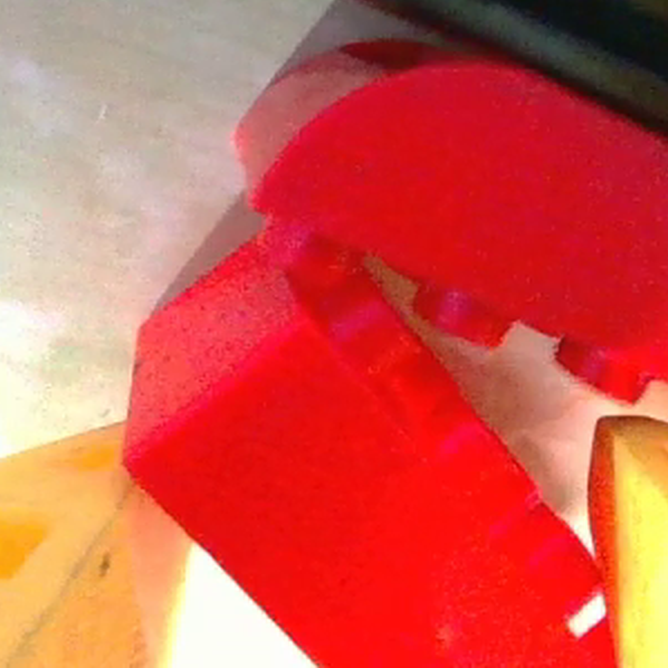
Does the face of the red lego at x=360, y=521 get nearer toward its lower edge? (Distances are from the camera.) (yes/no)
no
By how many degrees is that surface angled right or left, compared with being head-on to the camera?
right by 2 degrees
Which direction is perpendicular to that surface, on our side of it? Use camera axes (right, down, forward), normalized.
x=0.00, y=0.41, z=-0.91
